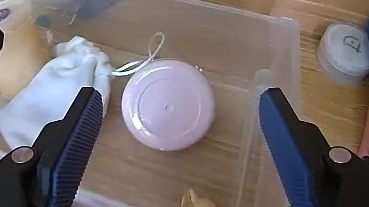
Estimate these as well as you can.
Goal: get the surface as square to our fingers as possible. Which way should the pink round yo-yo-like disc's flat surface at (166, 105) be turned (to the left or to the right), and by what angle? turn it 1° to the left
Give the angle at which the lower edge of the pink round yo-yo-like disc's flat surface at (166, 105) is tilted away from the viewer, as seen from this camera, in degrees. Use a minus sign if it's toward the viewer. 9
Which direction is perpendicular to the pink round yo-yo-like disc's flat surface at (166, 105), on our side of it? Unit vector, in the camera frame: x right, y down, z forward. (0.04, 0.15, -0.99)
